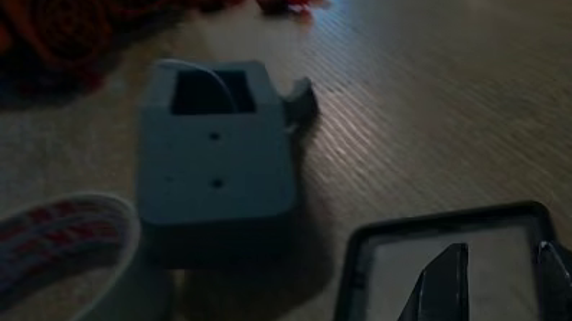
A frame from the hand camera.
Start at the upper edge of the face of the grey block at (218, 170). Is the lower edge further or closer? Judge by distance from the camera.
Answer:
closer
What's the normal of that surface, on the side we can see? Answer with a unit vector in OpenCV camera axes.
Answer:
[0.01, -0.64, -0.77]
